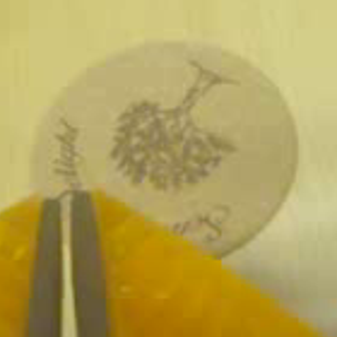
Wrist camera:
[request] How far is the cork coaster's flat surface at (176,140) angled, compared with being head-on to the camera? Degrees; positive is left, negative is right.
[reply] 12
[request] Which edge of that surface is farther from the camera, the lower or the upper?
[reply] Upper
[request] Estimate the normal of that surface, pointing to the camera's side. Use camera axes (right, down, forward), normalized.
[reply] [-0.21, -0.29, -0.93]
